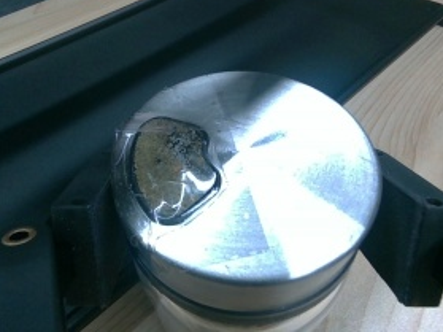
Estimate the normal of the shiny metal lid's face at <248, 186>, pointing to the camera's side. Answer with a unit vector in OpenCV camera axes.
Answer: (-0.01, -0.55, -0.84)
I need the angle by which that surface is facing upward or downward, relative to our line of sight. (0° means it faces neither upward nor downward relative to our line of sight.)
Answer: Up by 30°
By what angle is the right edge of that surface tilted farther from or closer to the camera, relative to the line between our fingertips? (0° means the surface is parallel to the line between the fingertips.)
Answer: Closer by 2°
